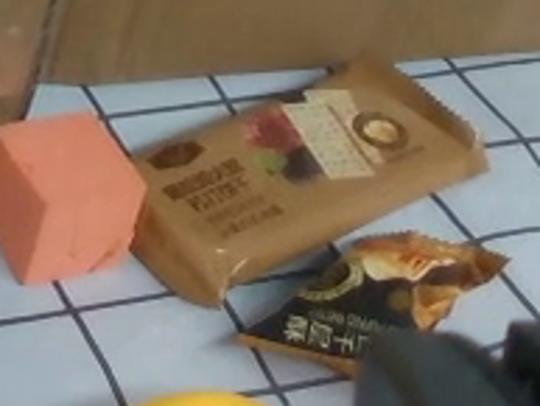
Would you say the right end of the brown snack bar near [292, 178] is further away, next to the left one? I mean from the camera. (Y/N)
Y

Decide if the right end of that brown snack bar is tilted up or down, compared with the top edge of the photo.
Up

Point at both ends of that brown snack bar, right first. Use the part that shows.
[454, 96] and [137, 256]

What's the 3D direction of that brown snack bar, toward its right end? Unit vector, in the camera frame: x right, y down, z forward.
x=0.66, y=-0.36, z=0.66

